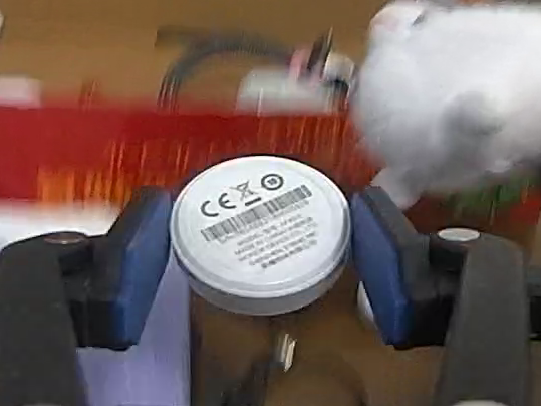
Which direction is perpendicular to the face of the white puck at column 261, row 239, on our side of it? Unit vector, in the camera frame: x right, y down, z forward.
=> [-0.03, -0.61, -0.79]
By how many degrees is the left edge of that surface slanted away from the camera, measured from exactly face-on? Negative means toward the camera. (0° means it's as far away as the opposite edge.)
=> 3
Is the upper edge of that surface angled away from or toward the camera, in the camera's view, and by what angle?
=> 35° away
